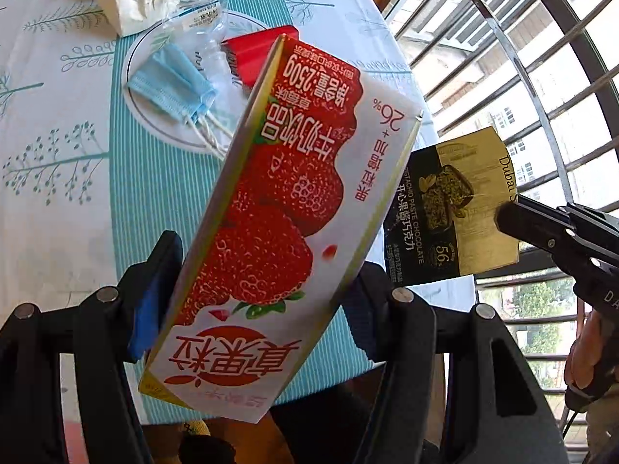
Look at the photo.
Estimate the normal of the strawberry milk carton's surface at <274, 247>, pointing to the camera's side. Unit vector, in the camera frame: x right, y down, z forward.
[0.25, 0.29, -0.93]
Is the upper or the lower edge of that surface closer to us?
upper
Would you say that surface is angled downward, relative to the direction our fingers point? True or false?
false
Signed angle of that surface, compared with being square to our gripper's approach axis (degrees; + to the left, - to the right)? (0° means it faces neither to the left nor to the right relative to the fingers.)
-2
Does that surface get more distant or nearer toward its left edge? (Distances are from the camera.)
nearer
